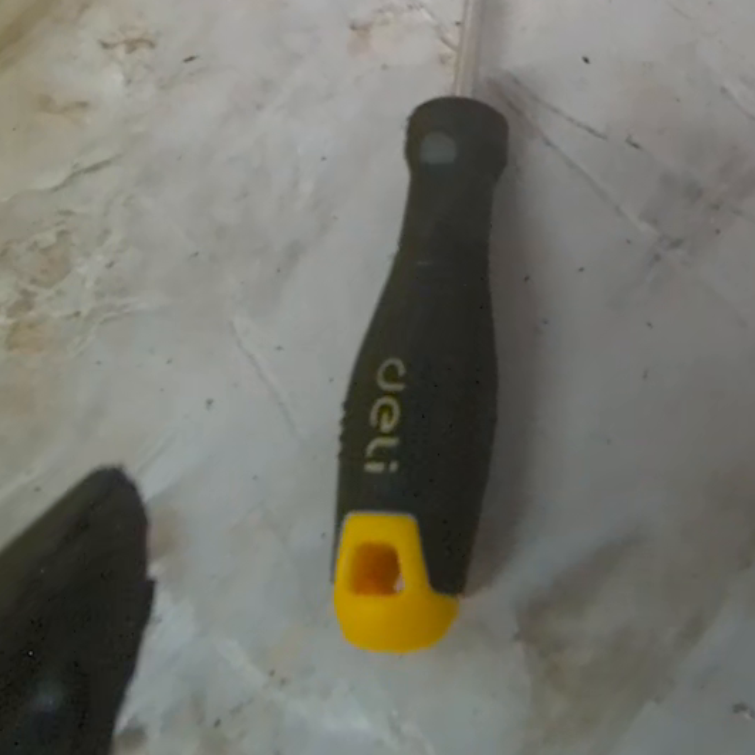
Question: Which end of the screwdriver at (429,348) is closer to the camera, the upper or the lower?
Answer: lower

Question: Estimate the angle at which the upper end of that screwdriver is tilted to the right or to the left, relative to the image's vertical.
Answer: right by 8°

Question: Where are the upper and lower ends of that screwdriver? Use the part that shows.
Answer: (467,95) and (383,653)

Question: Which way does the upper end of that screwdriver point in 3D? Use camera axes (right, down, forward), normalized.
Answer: [0.15, -0.96, 0.26]

